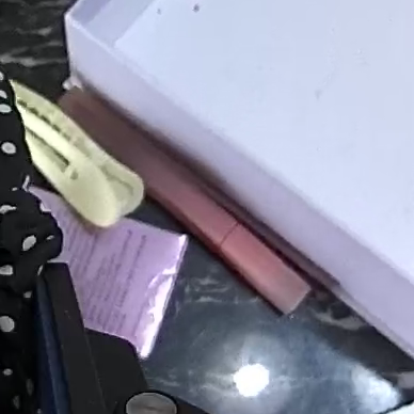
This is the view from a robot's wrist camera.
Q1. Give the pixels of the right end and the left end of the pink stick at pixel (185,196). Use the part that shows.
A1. (299,305) and (68,88)

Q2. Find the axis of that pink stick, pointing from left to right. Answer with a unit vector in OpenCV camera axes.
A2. [0.73, 0.67, -0.12]

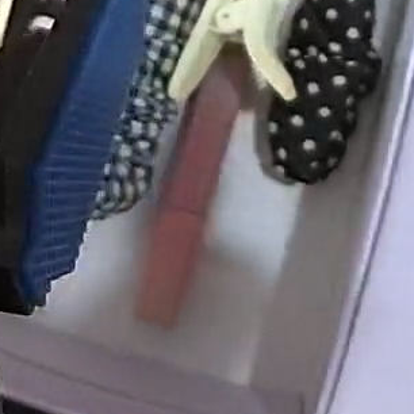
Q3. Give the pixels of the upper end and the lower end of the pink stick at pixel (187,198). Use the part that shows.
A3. (223,70) and (152,325)

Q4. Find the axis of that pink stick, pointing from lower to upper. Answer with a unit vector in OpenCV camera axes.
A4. [0.26, -0.95, -0.19]

